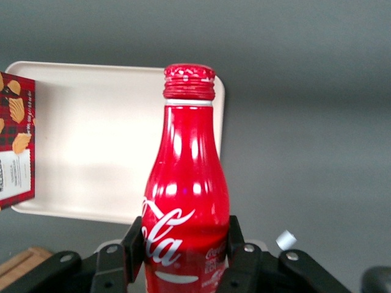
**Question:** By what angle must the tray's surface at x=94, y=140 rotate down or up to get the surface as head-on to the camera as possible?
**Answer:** Turn it 3° up.

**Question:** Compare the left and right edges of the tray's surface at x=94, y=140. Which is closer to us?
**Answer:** The right edge.

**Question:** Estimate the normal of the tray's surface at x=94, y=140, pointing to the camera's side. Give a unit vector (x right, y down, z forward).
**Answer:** (-0.08, 0.06, -0.99)

